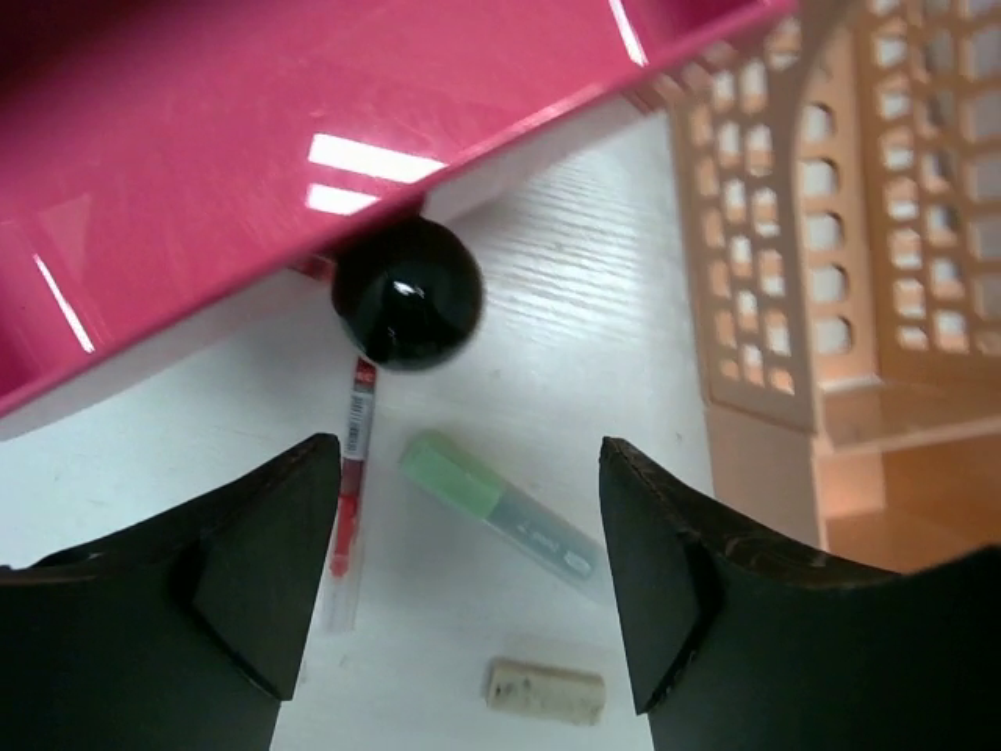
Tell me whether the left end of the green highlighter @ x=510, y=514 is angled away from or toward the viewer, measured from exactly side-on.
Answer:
toward
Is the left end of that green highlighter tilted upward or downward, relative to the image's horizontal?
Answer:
up
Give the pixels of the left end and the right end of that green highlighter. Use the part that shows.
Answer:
x=411, y=442 and x=614, y=589
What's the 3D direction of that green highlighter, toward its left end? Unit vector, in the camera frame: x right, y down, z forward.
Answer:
[-0.79, -0.60, -0.15]
